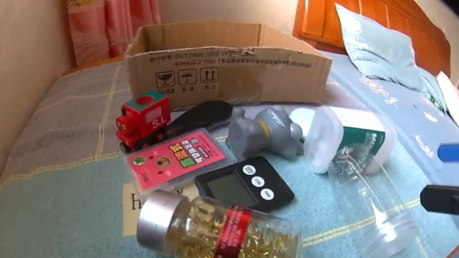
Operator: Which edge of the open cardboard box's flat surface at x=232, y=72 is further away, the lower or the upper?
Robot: the lower edge
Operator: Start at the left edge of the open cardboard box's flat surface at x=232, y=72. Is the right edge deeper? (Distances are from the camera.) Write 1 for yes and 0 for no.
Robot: 1
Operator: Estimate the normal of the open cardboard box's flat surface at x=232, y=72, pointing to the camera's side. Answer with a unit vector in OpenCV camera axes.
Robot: x=0.27, y=0.58, z=-0.77
